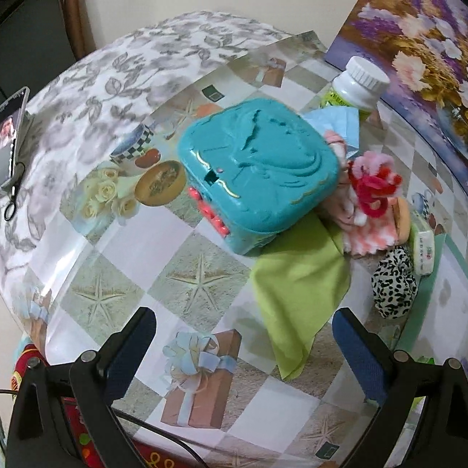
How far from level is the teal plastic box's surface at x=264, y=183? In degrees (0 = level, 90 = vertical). 4 degrees
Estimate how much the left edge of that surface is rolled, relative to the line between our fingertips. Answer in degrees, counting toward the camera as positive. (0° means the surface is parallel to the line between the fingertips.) 5
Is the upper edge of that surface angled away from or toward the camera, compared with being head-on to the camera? away
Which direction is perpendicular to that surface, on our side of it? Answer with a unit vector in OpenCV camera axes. [0.07, -0.23, -0.97]
